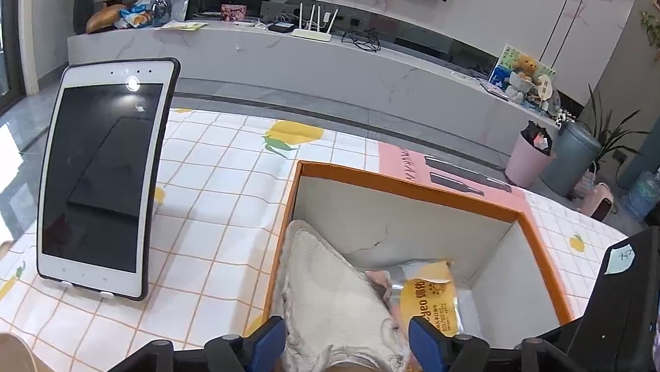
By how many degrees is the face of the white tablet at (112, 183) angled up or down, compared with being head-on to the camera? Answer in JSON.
{"direction": "up", "degrees": 4}

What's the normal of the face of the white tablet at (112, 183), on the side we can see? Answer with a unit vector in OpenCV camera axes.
(0.13, -0.05, -0.99)

